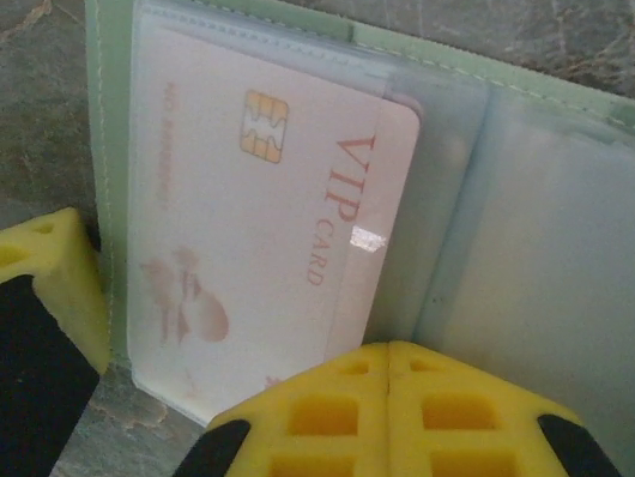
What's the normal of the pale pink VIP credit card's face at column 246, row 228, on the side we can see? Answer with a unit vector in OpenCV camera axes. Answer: [-0.50, 0.38, -0.78]
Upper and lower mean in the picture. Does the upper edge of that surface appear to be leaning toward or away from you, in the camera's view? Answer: Toward.
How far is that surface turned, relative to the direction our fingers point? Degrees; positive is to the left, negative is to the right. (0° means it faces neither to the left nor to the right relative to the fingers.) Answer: 22
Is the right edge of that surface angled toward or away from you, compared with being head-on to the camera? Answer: Toward.
